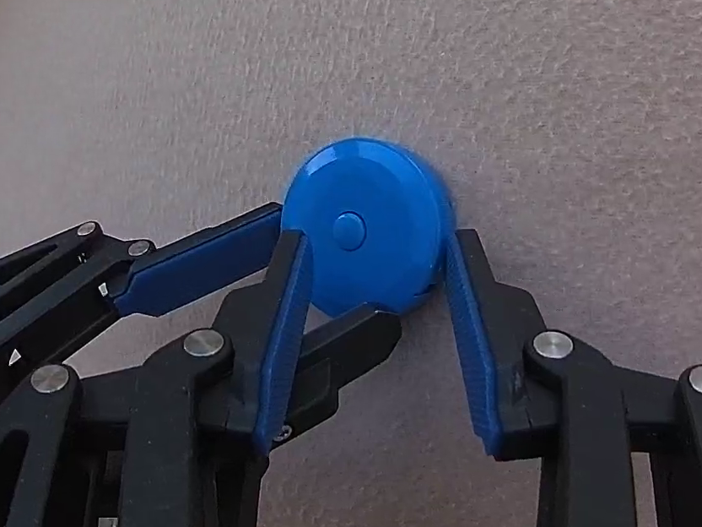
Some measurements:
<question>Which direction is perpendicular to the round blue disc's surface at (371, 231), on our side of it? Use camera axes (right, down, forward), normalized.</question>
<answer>[-0.52, 0.19, -0.83]</answer>
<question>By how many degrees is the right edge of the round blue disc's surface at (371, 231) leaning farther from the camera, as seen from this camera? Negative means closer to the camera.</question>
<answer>-30</answer>
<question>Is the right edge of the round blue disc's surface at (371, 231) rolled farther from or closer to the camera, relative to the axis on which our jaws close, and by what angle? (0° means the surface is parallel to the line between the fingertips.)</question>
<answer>29 degrees closer</answer>
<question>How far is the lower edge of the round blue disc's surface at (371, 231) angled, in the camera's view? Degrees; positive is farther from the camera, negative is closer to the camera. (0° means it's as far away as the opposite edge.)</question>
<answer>10</answer>
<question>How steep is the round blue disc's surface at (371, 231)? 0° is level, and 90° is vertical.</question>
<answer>8 degrees</answer>
